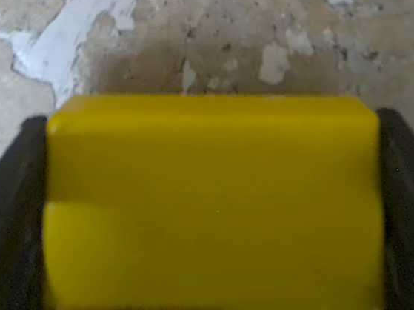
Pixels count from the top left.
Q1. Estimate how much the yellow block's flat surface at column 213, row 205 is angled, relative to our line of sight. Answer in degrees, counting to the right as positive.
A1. 2

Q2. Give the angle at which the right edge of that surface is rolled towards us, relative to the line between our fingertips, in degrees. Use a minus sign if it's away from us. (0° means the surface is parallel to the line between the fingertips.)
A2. 0

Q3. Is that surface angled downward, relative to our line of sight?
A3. Yes.

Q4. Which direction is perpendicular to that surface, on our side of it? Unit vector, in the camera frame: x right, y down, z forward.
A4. x=0.02, y=0.29, z=-0.96

